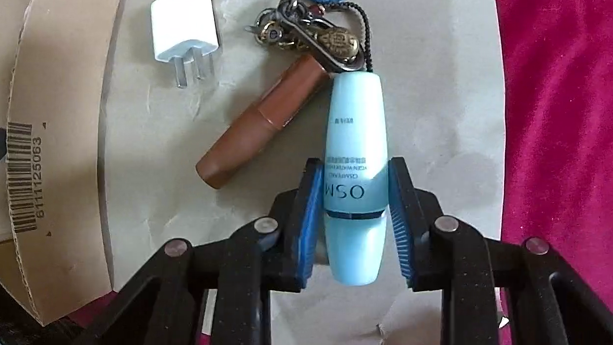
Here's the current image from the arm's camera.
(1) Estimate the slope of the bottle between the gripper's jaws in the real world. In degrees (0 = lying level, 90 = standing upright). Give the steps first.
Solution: Ends: upper <357, 71>; lower <356, 285>
Axis, lower to upper (right, down, forward): [0.01, -1.00, -0.09]
Up: [-0.15, 0.16, -0.97]
Result: 5 degrees
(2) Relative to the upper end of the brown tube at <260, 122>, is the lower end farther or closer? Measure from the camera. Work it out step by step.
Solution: Ends: lower <204, 181>; upper <319, 63>
Axis, upper to lower (right, down, forward): [-0.69, 0.70, 0.16]
Result: farther
